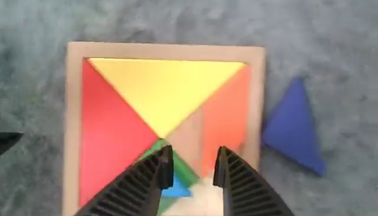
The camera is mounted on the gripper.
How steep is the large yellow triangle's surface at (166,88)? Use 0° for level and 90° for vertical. 1°.
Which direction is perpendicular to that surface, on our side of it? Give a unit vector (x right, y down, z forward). x=-0.02, y=0.02, z=-1.00
